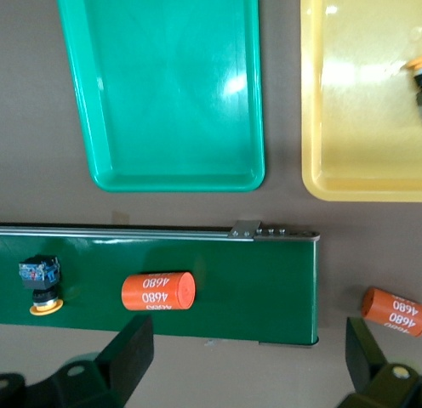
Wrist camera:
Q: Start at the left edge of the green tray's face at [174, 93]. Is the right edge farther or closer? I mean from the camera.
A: Closer
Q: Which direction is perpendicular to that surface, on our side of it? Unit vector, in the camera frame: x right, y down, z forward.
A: (-0.32, 0.28, -0.91)
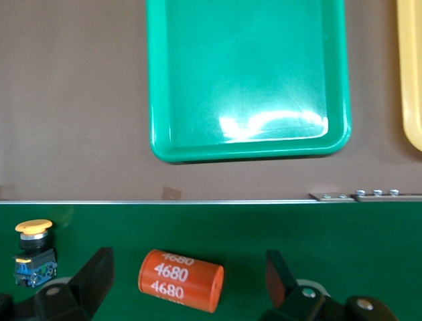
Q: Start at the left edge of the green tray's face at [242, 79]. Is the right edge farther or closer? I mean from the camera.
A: Closer
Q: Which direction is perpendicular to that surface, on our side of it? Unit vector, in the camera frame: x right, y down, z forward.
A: (-0.27, -0.02, -0.96)
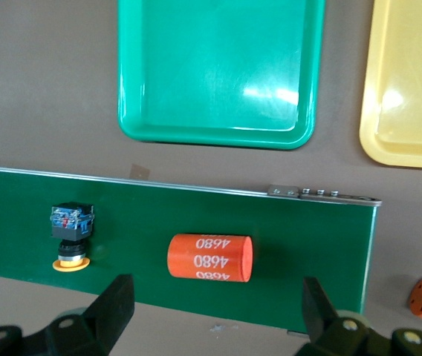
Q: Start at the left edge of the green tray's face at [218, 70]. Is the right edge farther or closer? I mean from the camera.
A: Closer
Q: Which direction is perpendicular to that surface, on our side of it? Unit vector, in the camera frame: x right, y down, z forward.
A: (-0.30, 0.12, -0.94)
